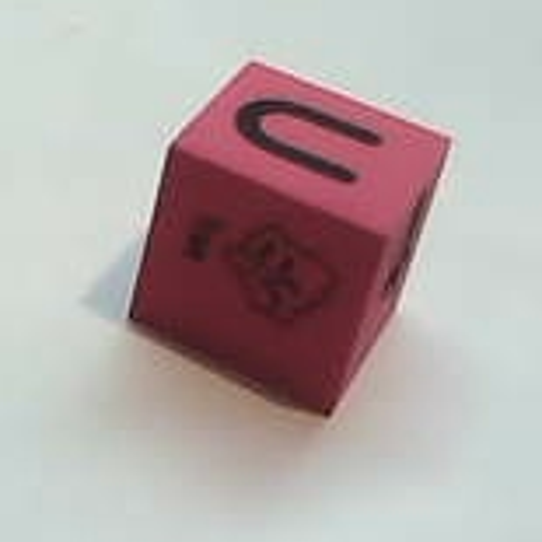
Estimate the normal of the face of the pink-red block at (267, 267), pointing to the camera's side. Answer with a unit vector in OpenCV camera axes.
(-0.35, 0.50, -0.79)
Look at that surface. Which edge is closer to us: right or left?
the right edge
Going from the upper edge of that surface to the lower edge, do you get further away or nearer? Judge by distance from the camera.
further away
